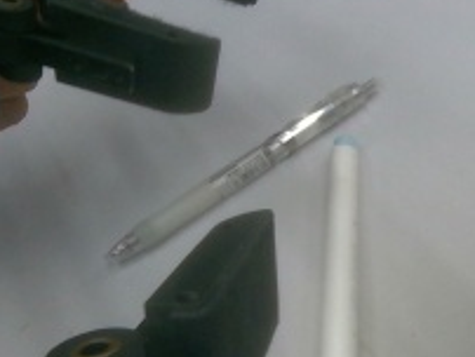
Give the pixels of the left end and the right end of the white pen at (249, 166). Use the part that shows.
(110, 259) and (375, 82)
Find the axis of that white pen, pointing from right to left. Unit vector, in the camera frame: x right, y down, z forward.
(-0.82, 0.57, -0.10)
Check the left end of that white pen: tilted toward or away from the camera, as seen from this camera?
toward
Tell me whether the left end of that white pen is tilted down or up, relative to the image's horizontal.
down
